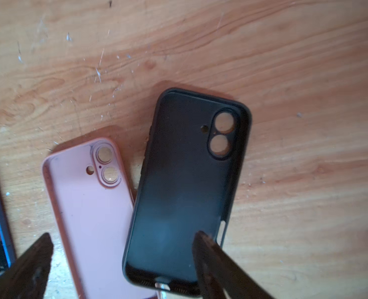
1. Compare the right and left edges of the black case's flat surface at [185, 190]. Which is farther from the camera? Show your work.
Normal (right, down, forward): x=0.33, y=0.06, z=-0.94
Result: right
